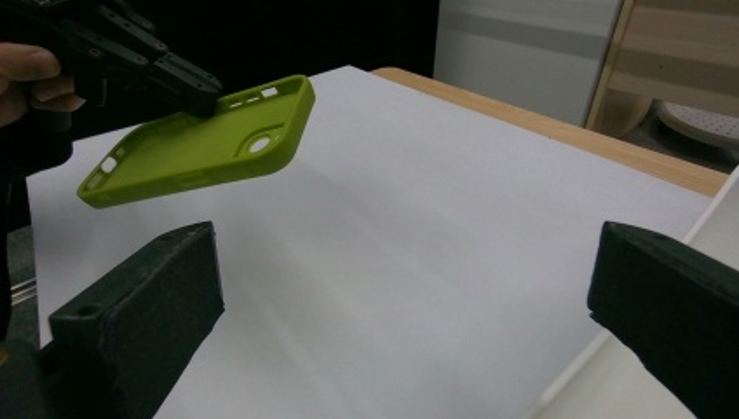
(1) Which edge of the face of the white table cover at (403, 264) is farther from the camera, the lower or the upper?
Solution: Upper.
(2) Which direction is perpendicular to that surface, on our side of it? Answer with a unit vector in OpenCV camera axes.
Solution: x=-0.05, y=-0.80, z=-0.60
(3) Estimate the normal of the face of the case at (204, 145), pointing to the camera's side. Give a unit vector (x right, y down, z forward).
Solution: x=-0.34, y=-0.66, z=-0.67
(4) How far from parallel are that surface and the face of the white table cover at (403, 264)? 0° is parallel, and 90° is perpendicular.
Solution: 19°.
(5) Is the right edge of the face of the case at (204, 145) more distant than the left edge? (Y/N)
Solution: N
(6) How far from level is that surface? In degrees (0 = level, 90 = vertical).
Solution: 19°.
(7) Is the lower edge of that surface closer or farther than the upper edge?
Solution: Closer.
